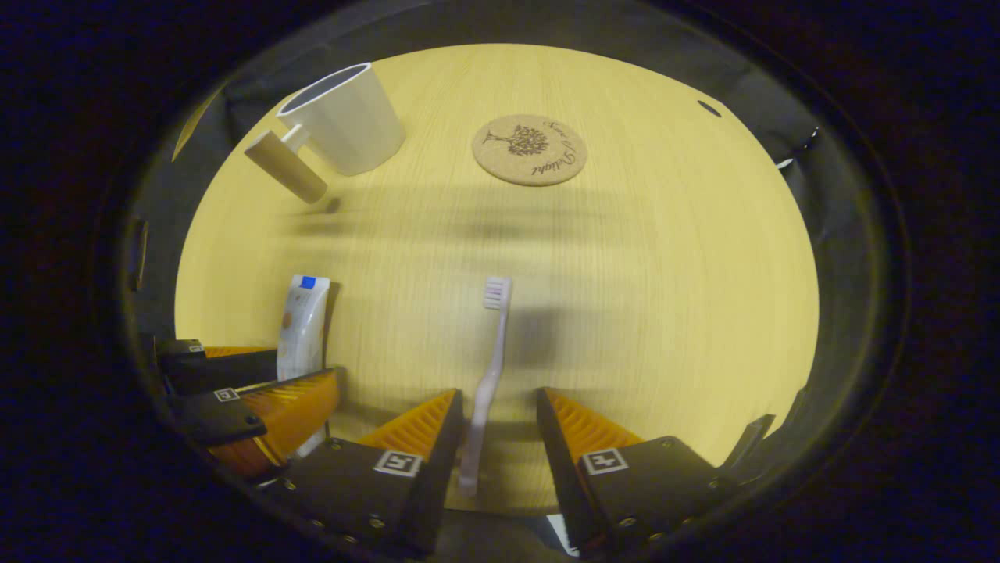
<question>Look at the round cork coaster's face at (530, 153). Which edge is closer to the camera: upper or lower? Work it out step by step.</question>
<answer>Normal (right, down, forward): (0.00, -0.16, -0.99)
Result: The lower edge.</answer>
